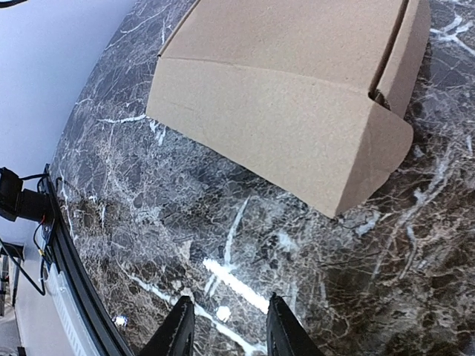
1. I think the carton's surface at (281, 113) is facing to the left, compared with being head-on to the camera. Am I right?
Yes
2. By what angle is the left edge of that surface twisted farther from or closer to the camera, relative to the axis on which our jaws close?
Farther by 45 degrees
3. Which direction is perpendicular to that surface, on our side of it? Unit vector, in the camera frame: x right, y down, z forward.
[-0.69, 0.01, -0.72]
